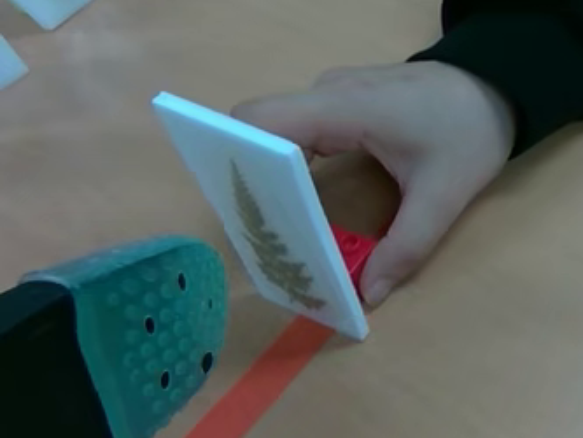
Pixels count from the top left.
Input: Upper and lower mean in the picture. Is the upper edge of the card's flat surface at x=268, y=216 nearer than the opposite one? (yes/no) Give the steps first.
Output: Normal (right, down, forward): [-0.61, 0.68, -0.40]
Result: yes
